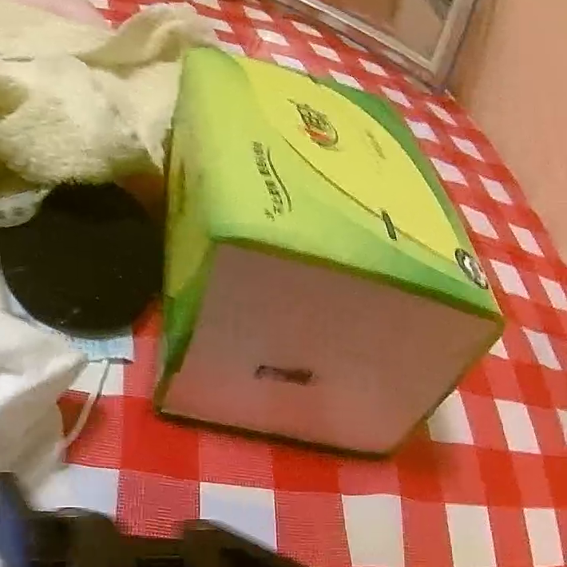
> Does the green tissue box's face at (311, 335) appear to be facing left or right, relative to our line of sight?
right
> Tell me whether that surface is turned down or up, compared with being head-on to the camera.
down
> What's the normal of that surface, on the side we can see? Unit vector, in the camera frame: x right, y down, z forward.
x=0.11, y=0.68, z=-0.73
